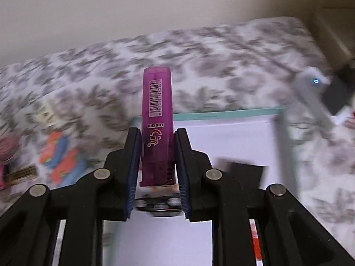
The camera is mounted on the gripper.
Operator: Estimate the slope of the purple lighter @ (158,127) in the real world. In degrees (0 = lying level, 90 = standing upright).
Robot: 9°
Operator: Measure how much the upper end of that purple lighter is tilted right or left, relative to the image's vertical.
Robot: 1° right
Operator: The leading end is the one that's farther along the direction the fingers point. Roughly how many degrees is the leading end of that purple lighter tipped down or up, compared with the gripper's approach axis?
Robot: 42° up
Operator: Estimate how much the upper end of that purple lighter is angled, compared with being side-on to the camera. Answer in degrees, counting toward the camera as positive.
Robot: -22
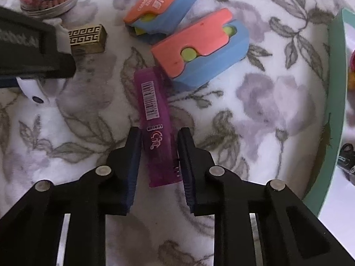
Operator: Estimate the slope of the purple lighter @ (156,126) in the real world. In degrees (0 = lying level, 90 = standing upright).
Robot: 0°
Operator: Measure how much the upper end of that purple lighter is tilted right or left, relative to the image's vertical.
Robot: 10° left
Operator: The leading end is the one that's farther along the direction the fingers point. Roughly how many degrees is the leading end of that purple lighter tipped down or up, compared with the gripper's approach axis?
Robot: 49° up
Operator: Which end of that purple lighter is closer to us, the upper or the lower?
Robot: The lower end
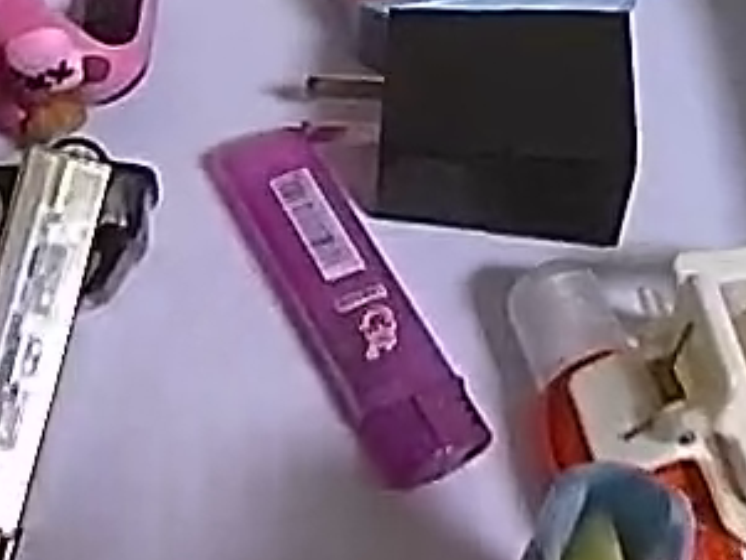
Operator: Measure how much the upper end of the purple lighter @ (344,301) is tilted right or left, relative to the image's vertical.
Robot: 31° left
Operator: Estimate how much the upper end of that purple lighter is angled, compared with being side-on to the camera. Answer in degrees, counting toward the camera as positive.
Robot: -27
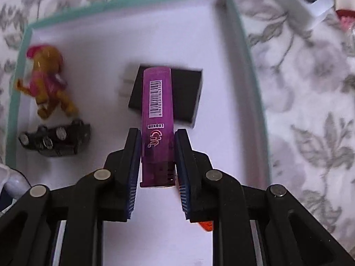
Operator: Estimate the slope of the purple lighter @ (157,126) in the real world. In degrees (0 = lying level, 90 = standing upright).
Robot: 7°
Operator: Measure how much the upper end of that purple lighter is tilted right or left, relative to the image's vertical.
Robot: 3° left
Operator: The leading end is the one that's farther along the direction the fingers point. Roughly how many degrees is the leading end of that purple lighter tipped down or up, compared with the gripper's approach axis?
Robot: 47° up
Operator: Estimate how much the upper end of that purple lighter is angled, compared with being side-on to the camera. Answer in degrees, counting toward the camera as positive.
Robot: -17
